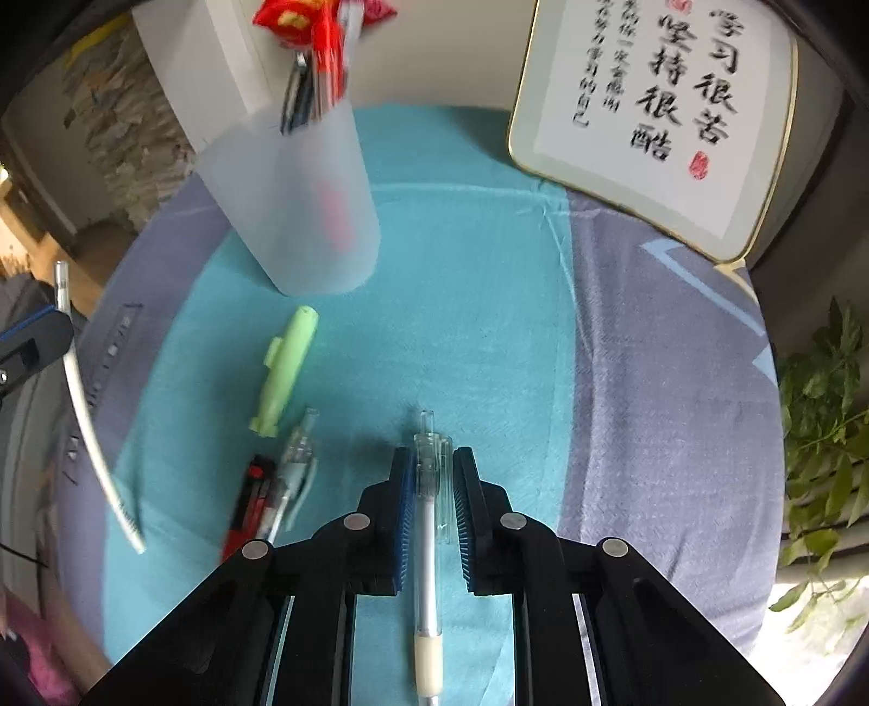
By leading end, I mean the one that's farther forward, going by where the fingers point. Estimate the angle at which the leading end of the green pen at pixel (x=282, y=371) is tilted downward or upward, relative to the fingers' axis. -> upward by 56 deg
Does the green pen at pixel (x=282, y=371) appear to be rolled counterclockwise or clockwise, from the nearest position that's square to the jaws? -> clockwise
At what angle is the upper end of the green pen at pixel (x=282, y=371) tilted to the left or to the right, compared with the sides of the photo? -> to the right by 19 deg
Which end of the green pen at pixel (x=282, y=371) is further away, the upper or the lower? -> the upper end
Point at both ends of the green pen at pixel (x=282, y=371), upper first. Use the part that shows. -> (x=308, y=306) and (x=261, y=437)
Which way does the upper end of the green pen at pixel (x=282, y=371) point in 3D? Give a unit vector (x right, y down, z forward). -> [0.22, -0.90, 0.37]
